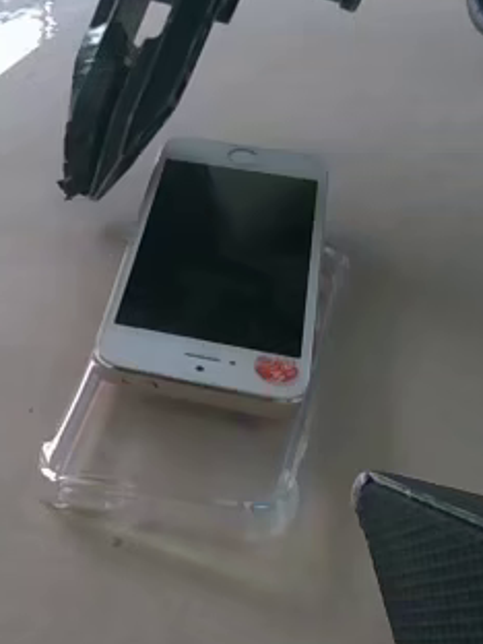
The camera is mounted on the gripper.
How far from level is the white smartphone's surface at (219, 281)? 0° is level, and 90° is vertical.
5°.

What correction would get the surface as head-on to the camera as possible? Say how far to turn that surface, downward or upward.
Turn it 50° down.

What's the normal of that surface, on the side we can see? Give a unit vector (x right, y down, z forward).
(0.15, -0.73, -0.67)

